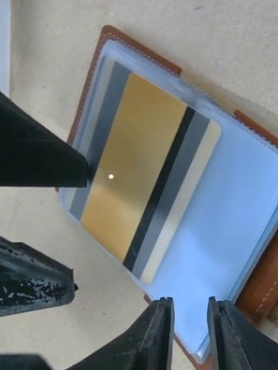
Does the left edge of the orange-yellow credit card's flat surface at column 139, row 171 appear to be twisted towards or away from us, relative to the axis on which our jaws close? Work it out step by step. Normal (right, down, forward): (-0.73, 0.04, -0.68)
Line between the fingertips: (0.99, -0.01, -0.14)
Result: Away from us.
